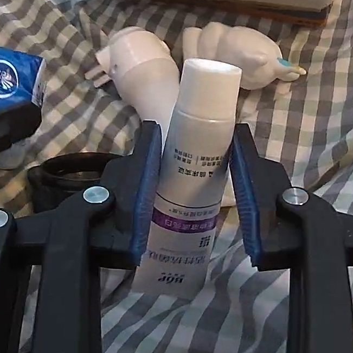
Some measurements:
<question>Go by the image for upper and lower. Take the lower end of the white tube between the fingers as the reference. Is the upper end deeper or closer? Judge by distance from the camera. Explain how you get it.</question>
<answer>Ends: upper 213,60; lower 169,298
Axis, lower to upper (right, down, forward): (0.14, -0.87, -0.48)
Result: closer</answer>
